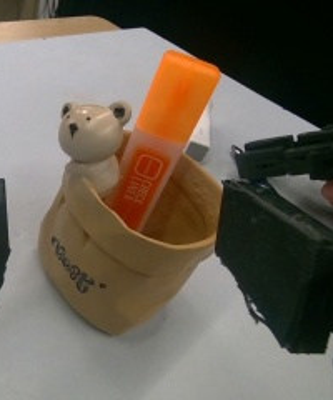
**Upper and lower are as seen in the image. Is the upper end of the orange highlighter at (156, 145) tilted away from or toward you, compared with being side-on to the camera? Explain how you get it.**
Ends: upper (195, 57); lower (121, 224)
Axis, lower to upper (right, down, forward): [0.39, -0.79, -0.47]
Result: Toward me

